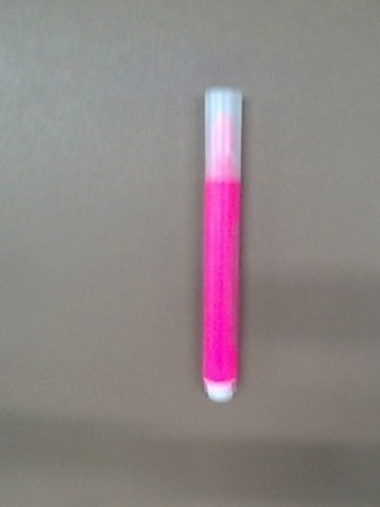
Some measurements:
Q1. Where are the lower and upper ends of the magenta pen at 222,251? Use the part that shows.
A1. 221,401 and 223,88

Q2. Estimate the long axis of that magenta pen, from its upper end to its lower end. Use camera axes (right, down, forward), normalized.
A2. [0.00, 1.00, 0.07]

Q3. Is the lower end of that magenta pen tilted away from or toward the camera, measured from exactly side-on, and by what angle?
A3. 4 degrees away.

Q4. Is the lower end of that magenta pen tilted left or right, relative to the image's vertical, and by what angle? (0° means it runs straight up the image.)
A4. 0 degrees.

